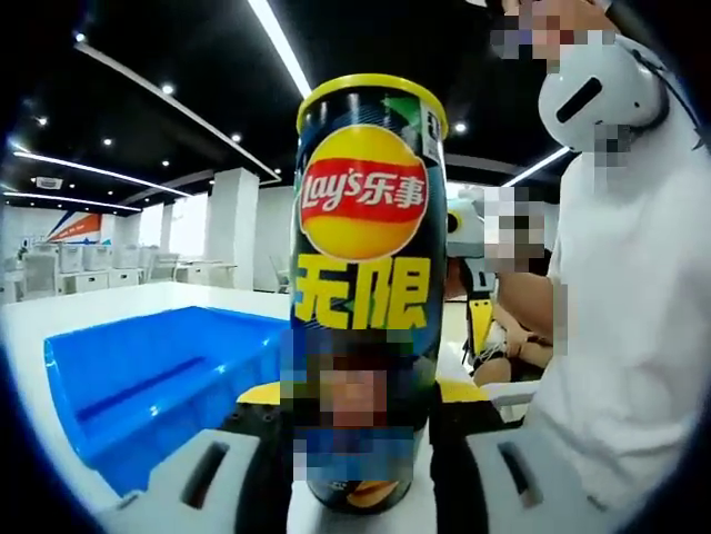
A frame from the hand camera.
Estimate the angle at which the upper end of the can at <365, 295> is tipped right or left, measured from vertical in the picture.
right by 1°
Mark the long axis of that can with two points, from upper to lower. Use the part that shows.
<368, 74> and <359, 513>
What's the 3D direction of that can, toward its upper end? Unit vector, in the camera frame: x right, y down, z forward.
x=0.02, y=-1.00, z=0.00
